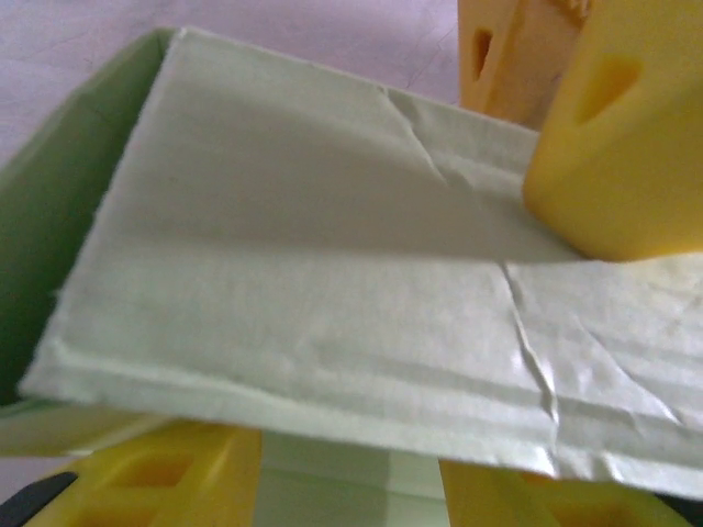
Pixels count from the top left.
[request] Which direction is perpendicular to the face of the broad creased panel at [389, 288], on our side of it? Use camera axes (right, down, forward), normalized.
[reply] [0.26, -0.44, -0.86]
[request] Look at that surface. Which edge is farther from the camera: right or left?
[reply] Right
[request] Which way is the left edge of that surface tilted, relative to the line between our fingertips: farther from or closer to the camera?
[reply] Closer
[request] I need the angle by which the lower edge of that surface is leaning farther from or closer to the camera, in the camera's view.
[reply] Closer by 25°
